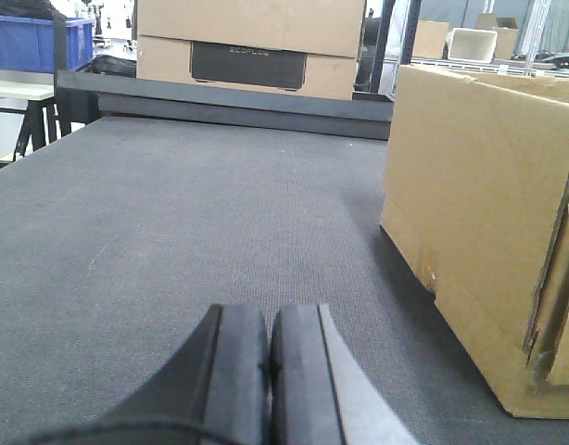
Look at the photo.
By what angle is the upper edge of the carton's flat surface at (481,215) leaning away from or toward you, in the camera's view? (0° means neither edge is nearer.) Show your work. Normal (right, down, forward): x=-1.00, y=0.01, z=-0.08
Result: toward by 2°
